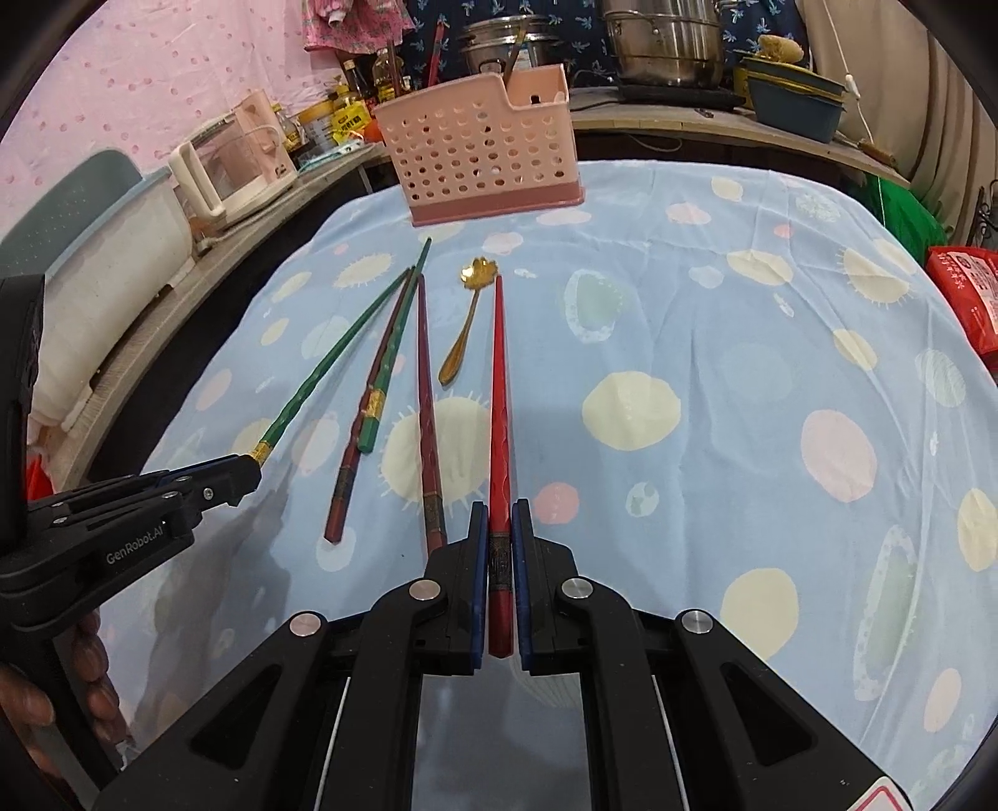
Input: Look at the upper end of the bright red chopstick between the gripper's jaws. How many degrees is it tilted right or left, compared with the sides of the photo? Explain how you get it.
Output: Ends: upper x=498, y=275; lower x=501, y=657
Result: 0 deg
